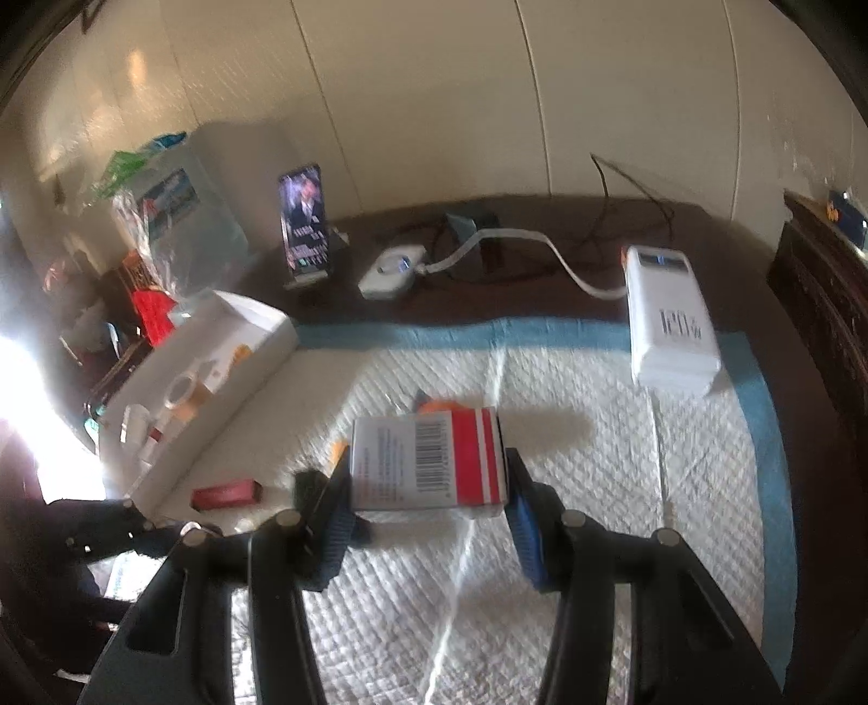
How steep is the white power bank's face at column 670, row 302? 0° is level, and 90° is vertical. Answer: 1 degree
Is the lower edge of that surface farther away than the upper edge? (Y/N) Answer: N
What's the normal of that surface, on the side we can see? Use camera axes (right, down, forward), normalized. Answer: (-0.24, -0.70, -0.67)
